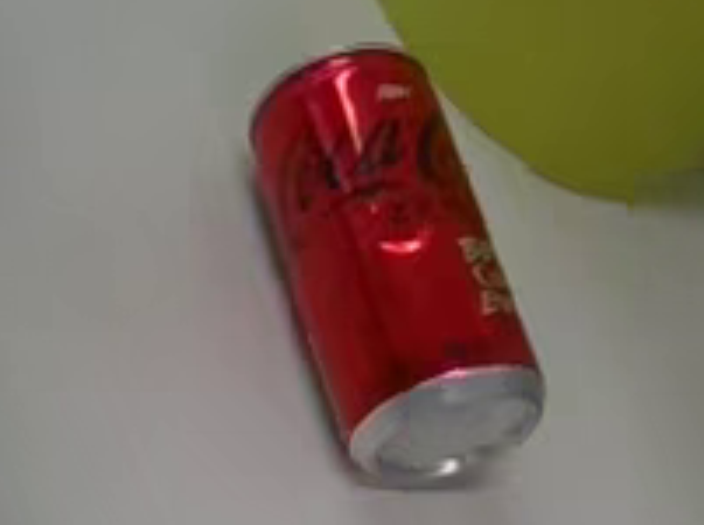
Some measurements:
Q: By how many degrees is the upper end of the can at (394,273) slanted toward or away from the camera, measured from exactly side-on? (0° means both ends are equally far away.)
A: away by 28°
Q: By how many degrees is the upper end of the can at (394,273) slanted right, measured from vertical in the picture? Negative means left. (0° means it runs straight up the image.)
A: -19
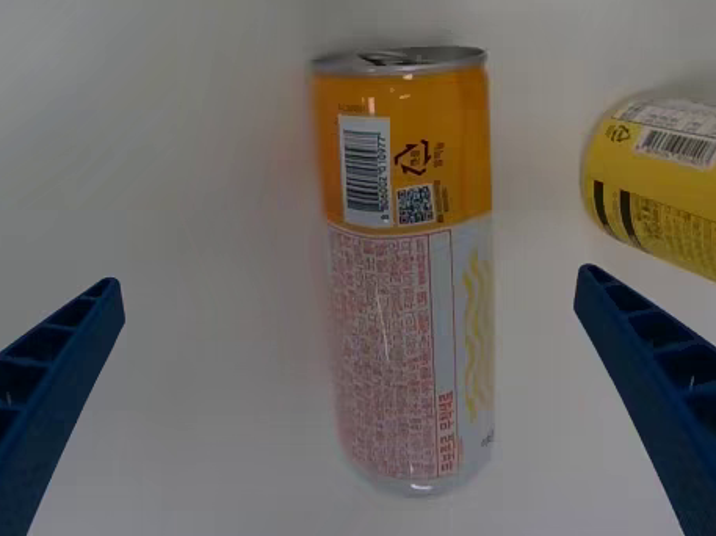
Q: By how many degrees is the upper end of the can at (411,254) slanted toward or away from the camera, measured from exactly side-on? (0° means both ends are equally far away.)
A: toward by 27°
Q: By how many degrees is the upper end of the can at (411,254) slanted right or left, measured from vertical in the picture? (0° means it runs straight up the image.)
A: 0°
